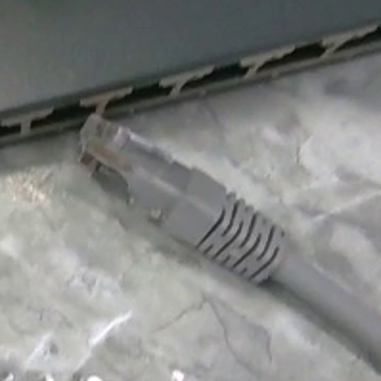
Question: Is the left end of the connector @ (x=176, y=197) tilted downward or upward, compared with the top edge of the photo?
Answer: Upward.

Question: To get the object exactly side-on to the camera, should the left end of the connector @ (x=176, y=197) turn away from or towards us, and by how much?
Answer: Turn it 2 deg away from us.

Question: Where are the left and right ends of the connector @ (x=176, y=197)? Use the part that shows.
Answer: (x=82, y=130) and (x=276, y=268)

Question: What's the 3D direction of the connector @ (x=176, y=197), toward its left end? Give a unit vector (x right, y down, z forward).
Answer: x=-0.80, y=-0.60, z=-0.05

